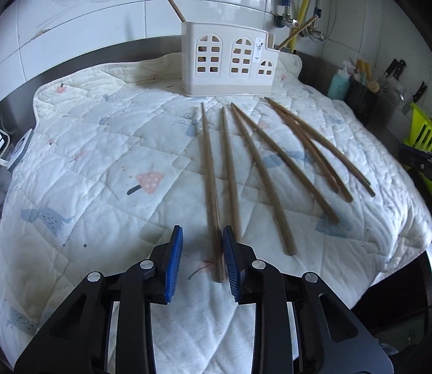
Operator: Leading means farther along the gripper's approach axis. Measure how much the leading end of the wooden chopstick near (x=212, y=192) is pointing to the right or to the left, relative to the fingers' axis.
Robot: To the left by 3 deg
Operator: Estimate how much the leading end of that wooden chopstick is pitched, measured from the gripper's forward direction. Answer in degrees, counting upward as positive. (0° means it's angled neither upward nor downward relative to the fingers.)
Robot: 37
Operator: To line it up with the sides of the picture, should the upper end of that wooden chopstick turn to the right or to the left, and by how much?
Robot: Turn it to the right by 6 deg
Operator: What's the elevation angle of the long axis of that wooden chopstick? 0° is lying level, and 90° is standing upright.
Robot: 1 deg
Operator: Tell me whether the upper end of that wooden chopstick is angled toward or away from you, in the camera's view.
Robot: Away from me
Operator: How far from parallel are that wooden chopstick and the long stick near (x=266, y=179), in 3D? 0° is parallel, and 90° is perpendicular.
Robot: 4 deg
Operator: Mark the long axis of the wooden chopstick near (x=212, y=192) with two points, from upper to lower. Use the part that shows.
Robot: (x=202, y=102) and (x=220, y=282)
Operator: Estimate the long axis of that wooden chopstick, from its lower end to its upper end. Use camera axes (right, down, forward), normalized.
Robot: x=-0.09, y=-0.79, z=0.61
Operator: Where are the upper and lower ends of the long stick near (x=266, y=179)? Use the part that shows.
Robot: (x=231, y=106) and (x=293, y=255)
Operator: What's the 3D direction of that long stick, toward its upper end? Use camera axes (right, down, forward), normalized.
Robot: x=-0.16, y=-0.79, z=0.60
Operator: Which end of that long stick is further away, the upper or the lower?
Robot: The upper end
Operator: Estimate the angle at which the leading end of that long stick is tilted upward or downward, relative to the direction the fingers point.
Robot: Upward by 37 deg
